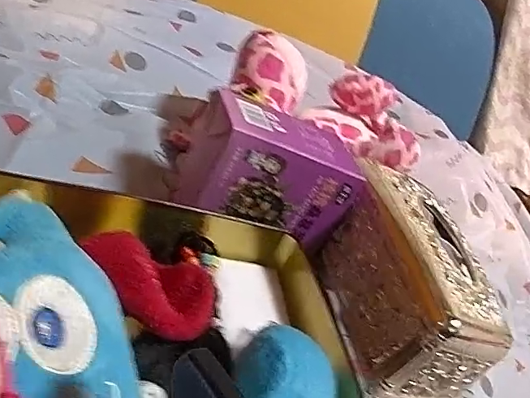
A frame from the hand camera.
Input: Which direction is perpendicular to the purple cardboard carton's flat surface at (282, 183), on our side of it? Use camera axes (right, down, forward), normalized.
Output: (0.24, 0.58, -0.78)
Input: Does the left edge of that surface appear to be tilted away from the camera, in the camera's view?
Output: No.
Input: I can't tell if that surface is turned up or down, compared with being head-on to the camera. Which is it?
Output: Down.
